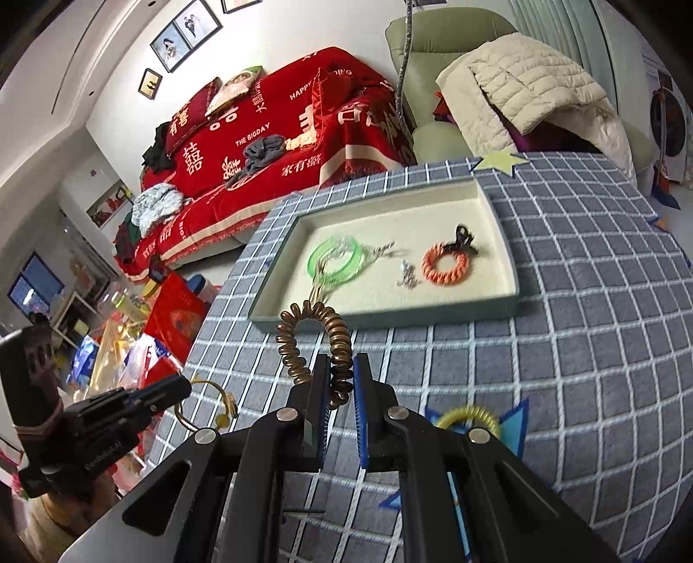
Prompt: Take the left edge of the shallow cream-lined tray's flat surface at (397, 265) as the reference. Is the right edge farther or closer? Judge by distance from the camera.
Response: Closer

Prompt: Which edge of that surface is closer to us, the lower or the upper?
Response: The lower edge

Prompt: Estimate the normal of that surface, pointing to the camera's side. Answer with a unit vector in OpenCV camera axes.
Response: (-0.37, -0.65, -0.66)

